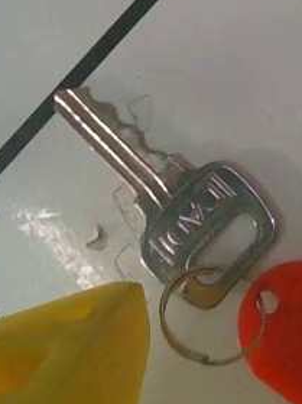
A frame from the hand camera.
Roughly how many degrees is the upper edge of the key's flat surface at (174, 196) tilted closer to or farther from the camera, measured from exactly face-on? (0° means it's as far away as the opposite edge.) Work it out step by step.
Normal (right, down, forward): (-0.40, -0.02, -0.92)
Result: farther from the camera by 2°
